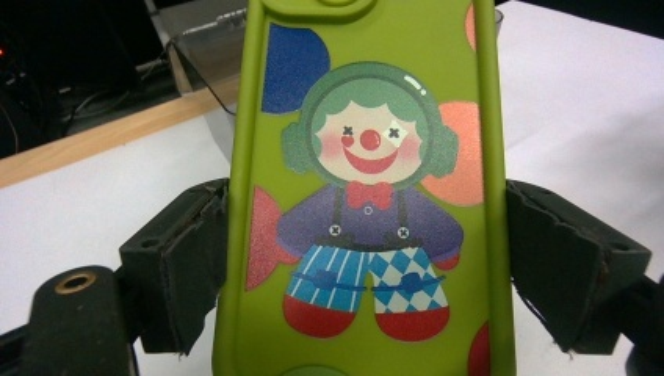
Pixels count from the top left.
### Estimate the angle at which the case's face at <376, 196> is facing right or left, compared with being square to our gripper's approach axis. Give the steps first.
Normal (right, down, forward): x=0.00, y=-0.19, z=-0.98
Fingers: x=0.00, y=-0.30, z=0.95
Result: 0 degrees

